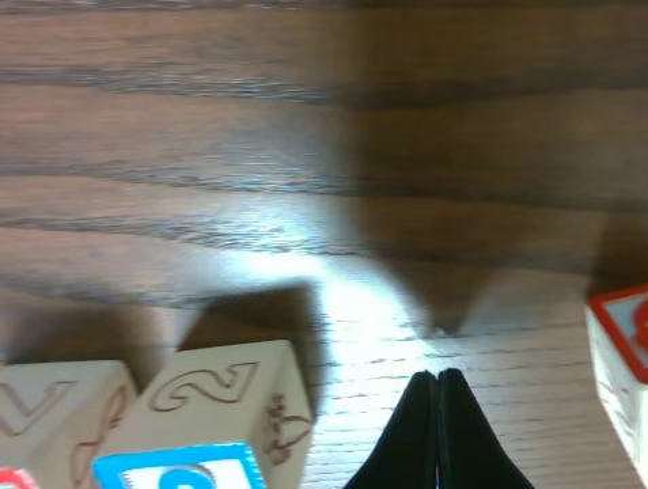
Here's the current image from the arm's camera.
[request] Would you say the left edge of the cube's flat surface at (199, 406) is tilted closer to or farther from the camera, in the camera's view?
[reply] farther from the camera
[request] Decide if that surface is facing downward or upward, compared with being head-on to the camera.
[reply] upward
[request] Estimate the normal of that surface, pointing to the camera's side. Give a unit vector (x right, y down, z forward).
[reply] x=-0.20, y=-0.89, z=-0.40
